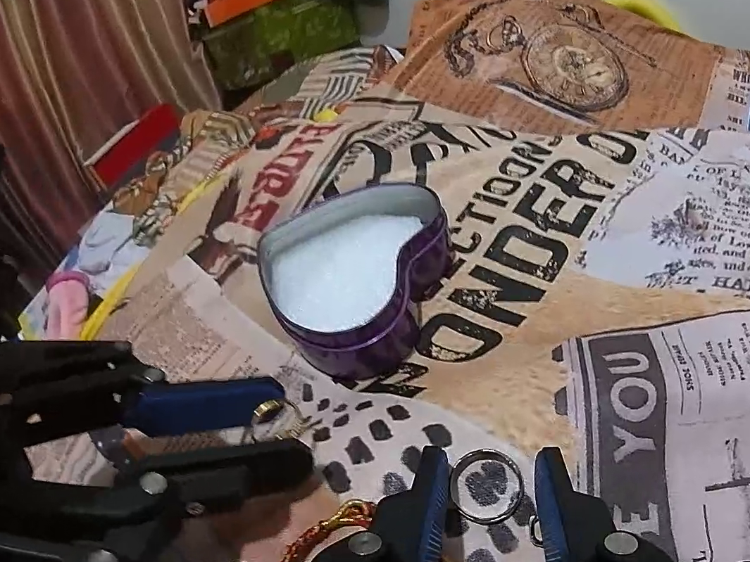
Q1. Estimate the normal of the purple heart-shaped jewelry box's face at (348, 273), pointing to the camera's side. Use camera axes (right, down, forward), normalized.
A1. [-0.26, -0.68, -0.69]

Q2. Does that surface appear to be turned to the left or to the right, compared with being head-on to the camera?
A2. left

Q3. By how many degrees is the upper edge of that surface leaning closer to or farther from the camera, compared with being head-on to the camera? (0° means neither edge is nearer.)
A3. farther by 47 deg

